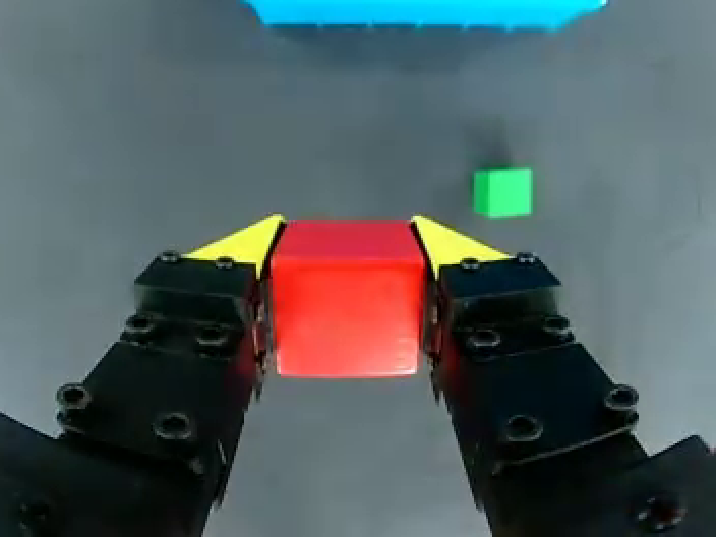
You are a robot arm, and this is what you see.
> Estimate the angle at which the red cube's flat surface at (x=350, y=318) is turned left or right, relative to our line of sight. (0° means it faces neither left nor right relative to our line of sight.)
3 degrees right
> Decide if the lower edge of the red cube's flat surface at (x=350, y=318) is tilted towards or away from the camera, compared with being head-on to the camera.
away
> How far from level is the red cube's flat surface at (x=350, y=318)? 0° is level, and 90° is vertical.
9 degrees
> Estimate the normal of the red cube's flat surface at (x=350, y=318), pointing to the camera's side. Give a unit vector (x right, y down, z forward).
x=0.06, y=0.42, z=-0.91
